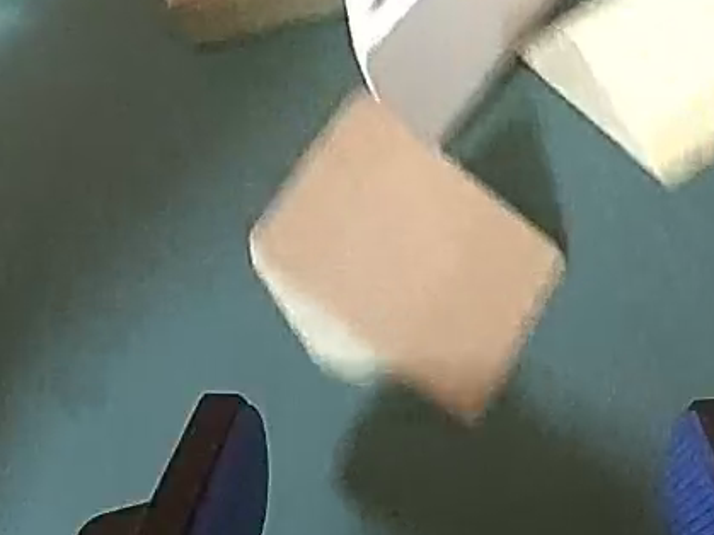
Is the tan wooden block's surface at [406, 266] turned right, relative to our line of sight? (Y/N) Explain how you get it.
Normal (right, down, forward): x=0.37, y=-0.17, z=-0.91
Result: Y
